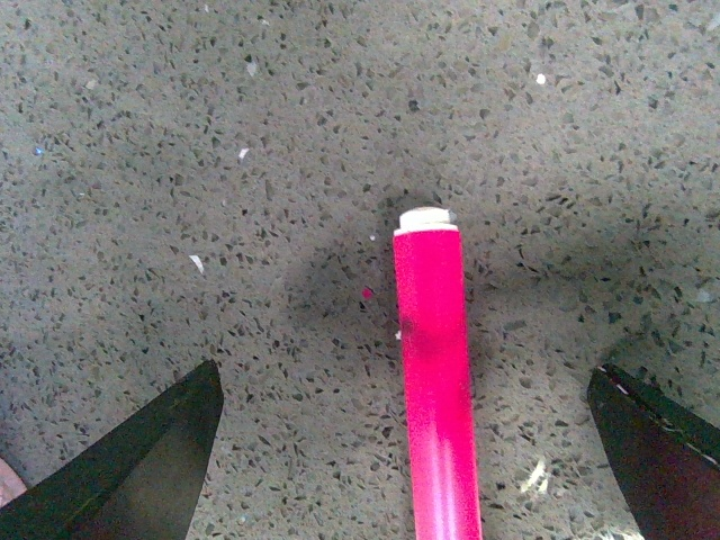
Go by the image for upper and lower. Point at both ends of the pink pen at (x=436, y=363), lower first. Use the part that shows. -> (x=448, y=539) and (x=424, y=207)
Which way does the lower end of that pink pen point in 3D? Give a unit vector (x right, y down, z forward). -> x=0.07, y=1.00, z=-0.03
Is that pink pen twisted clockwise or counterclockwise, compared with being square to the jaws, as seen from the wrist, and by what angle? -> CCW by 6 degrees
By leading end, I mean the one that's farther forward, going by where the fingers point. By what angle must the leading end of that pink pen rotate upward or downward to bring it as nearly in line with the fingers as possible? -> turn it down by 59 degrees
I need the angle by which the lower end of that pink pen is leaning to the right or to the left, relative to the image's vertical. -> right by 4 degrees
